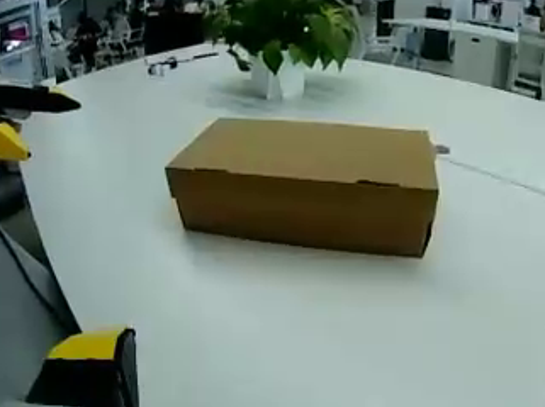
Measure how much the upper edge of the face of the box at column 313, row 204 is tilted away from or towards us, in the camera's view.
Towards by 36°.
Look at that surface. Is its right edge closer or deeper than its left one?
Closer.
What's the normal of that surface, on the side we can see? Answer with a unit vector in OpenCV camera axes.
(-0.29, 0.58, -0.76)
